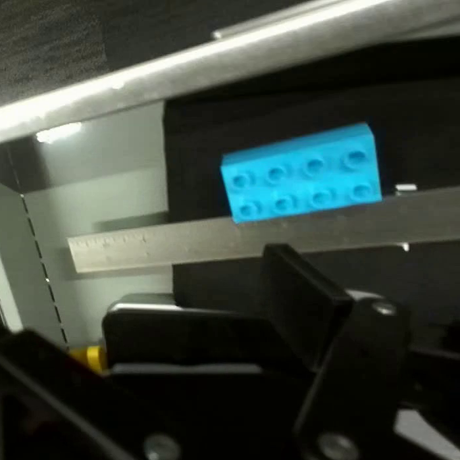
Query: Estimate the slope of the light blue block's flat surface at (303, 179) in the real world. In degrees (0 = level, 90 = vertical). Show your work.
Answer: Normal (right, down, forward): [-0.12, 0.26, -0.96]
Up: [-0.06, 0.31, -0.95]
Result: 4°
